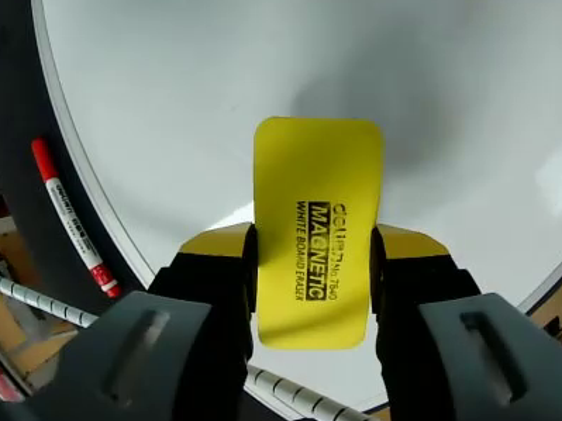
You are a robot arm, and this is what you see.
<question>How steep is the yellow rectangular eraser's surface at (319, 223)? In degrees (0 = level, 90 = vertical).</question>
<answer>3 deg.</answer>
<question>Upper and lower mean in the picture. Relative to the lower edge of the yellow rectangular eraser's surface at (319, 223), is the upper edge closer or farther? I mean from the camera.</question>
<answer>Closer.</answer>
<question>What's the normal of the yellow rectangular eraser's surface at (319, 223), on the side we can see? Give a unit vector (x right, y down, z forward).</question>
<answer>x=-0.08, y=0.23, z=-0.97</answer>
